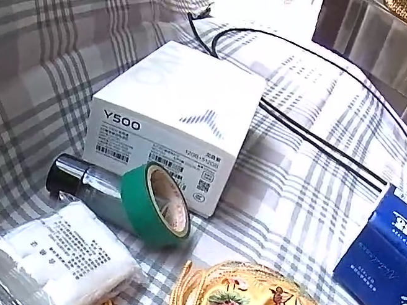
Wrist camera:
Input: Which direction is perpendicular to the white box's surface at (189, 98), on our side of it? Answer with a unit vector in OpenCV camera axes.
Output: x=0.34, y=-0.81, z=-0.48
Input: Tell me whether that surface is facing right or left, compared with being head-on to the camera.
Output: right
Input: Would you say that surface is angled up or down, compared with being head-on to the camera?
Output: up
